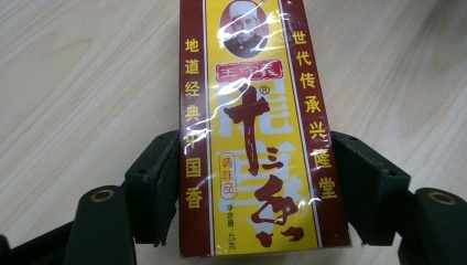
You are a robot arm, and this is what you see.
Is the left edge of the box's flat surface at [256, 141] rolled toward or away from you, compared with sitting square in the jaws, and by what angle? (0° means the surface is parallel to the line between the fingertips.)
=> 1 deg away
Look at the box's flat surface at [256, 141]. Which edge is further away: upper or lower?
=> Upper
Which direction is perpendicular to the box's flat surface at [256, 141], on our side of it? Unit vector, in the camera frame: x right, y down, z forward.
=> (-0.01, -0.32, -0.95)
